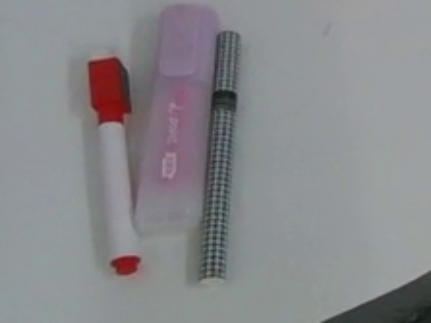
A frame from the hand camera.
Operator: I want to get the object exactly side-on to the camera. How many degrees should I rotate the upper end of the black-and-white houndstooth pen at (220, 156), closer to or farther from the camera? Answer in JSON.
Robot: {"turn": "closer", "degrees": 28}
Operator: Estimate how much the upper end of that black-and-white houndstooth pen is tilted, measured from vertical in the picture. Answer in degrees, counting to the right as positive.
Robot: 4
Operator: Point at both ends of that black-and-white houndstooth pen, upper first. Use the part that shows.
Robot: (229, 31) and (212, 283)
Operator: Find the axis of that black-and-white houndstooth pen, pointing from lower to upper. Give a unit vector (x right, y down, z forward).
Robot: (0.04, -0.89, 0.46)
